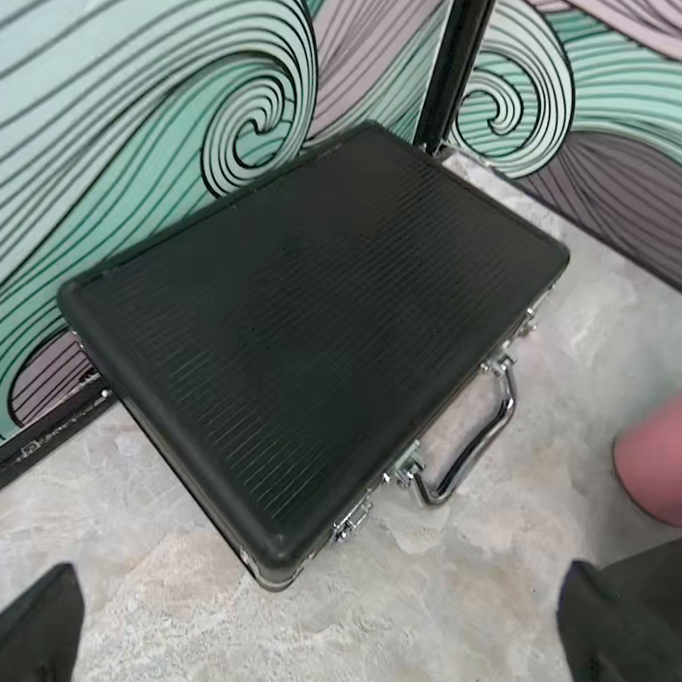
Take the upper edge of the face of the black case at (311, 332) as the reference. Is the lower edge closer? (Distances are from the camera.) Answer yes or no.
yes
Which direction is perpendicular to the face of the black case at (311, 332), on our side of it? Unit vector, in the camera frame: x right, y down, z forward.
(0.14, -0.54, -0.83)
